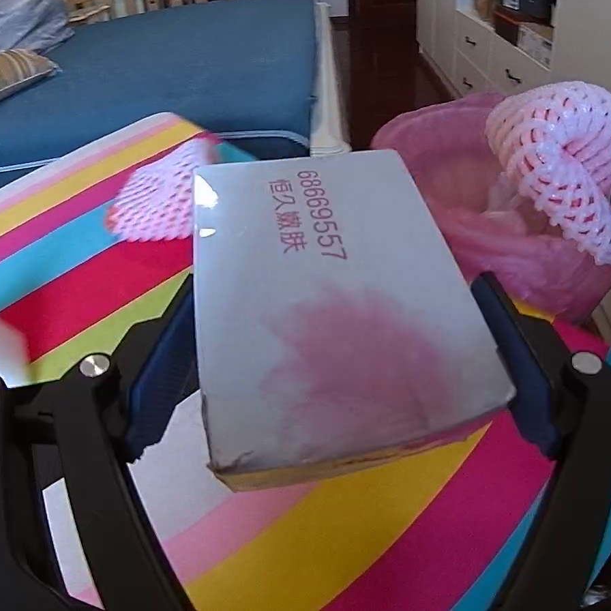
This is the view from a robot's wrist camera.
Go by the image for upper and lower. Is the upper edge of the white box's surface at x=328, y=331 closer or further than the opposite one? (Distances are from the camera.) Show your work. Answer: Normal (right, down, forward): (0.00, -0.52, -0.85)
Result: further
